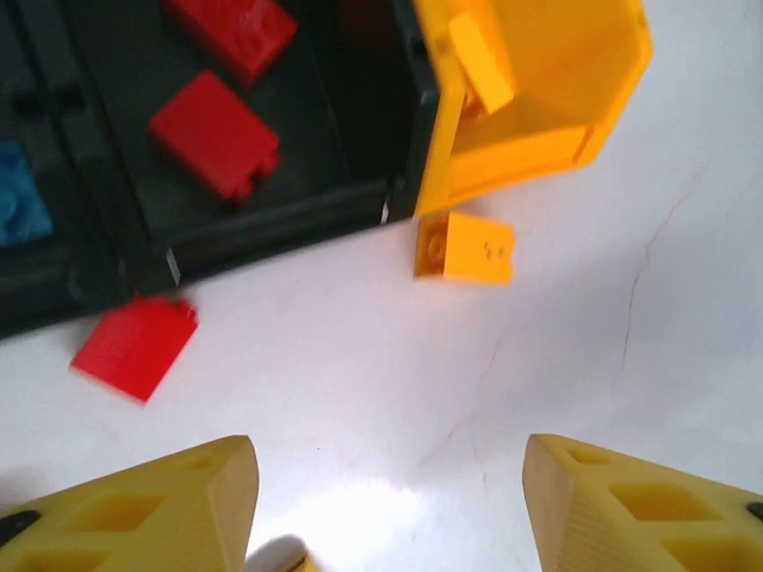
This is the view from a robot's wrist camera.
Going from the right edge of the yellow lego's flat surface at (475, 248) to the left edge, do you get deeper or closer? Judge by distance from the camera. closer
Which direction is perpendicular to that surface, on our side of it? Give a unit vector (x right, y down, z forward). (0.39, -0.02, -0.92)
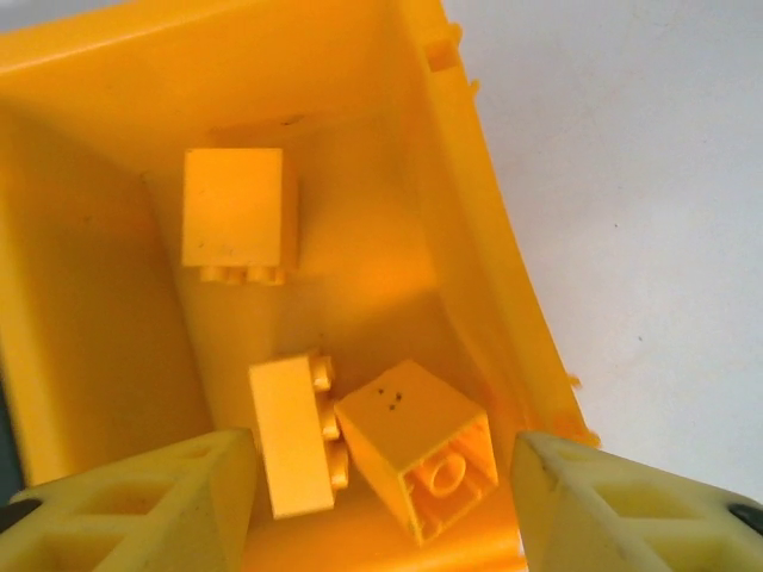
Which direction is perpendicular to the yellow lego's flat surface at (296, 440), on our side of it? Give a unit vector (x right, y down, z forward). (0.06, -0.07, -1.00)
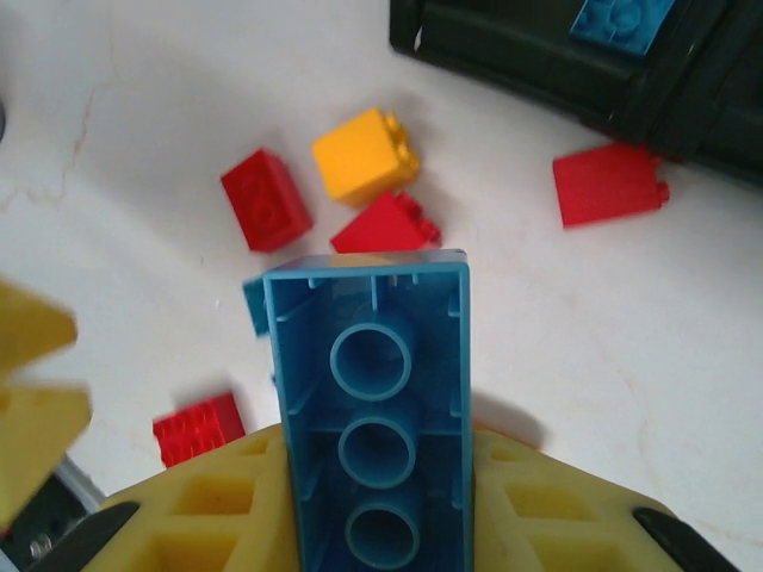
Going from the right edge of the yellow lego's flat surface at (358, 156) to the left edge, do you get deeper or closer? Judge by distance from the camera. deeper
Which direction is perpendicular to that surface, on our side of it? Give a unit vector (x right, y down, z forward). (-0.34, 0.00, -0.94)
